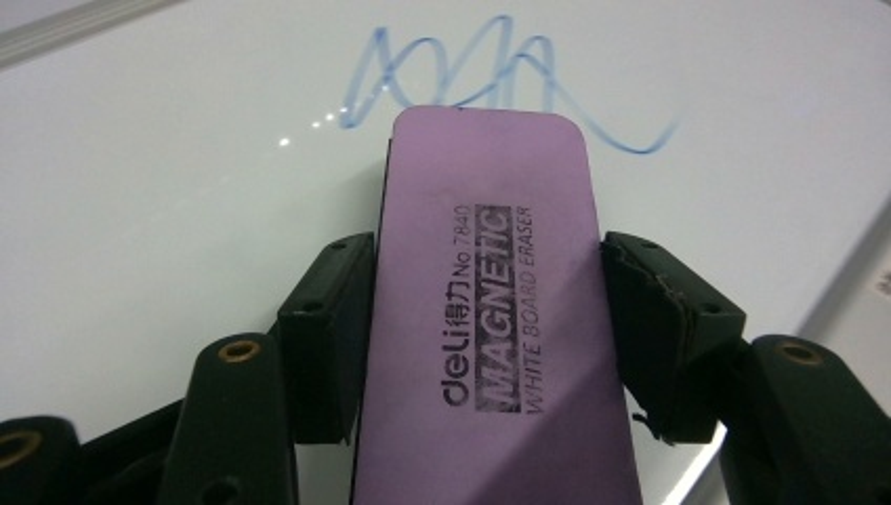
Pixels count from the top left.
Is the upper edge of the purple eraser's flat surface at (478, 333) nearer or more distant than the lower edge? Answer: More distant.
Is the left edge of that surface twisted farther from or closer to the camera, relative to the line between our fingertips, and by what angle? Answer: Closer by 3°.
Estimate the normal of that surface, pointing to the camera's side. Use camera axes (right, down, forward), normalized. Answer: x=0.04, y=-0.47, z=-0.88
